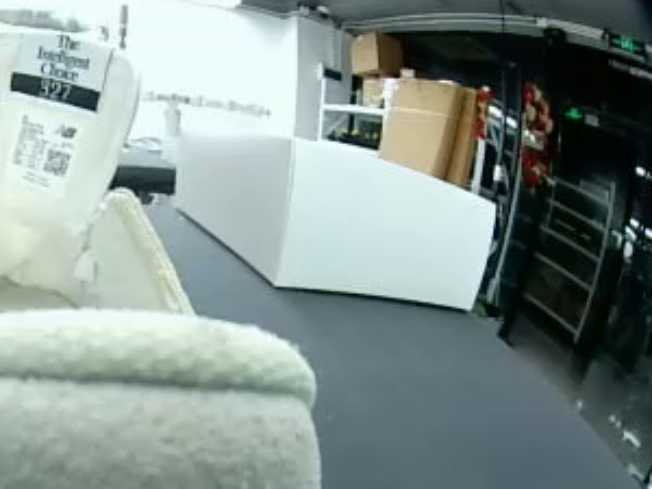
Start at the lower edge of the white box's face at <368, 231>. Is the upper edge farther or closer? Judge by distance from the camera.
Closer.
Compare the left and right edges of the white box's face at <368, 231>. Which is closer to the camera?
Left.
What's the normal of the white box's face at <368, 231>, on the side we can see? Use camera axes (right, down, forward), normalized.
[0.51, 0.31, -0.80]
